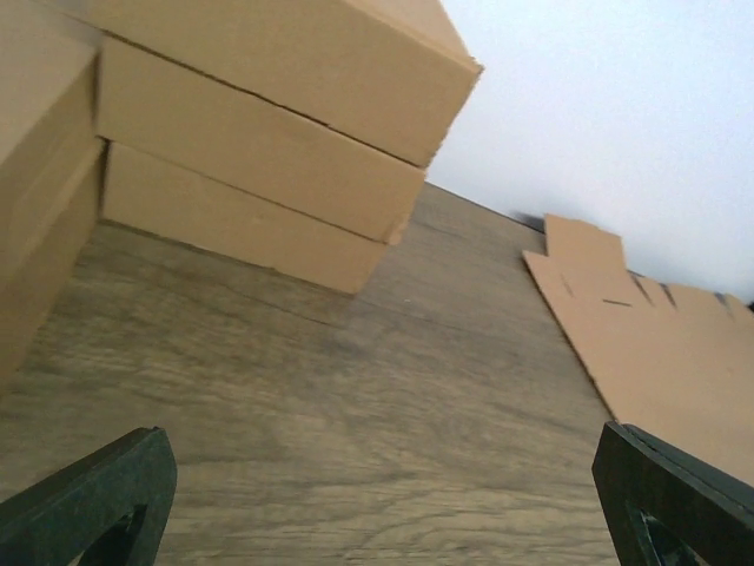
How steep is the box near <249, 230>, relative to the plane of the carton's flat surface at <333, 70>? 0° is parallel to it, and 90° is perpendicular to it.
1°
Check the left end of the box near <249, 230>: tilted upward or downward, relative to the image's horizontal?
Up
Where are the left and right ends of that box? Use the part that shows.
<100, 176> and <375, 275>
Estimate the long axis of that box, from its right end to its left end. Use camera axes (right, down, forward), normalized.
[-0.87, -0.31, -0.38]
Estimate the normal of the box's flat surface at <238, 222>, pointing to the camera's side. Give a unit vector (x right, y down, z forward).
[0.03, 0.74, -0.67]
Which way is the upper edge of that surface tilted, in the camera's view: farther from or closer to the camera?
Closer
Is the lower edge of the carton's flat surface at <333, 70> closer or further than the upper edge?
Further
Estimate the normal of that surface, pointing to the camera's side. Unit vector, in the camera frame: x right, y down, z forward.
[0.02, 0.72, -0.69]
